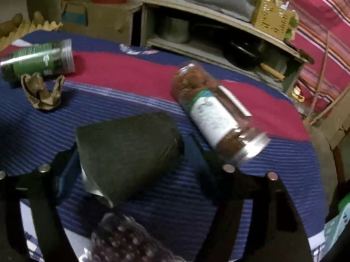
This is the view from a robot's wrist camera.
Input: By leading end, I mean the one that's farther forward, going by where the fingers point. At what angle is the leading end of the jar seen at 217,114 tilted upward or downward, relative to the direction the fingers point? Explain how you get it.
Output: Ends: upper 179,69; lower 251,161
Axis, lower to upper (right, down, forward): (-0.45, -0.77, 0.45)
Fingers: (-0.22, -0.48, 0.85)
Result: 27 degrees up.
